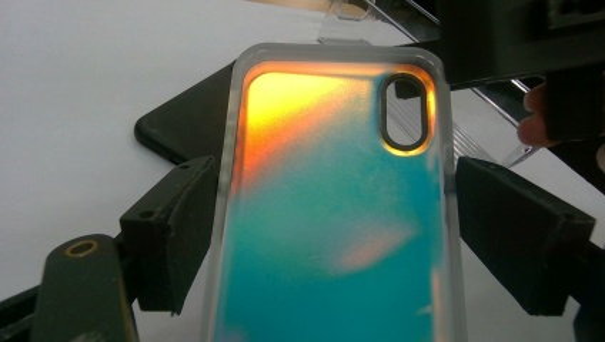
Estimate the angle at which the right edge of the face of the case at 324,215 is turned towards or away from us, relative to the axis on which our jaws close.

towards us by 4°

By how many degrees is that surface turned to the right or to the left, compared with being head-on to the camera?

0°

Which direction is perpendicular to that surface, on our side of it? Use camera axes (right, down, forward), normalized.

[-0.07, -0.26, -0.96]

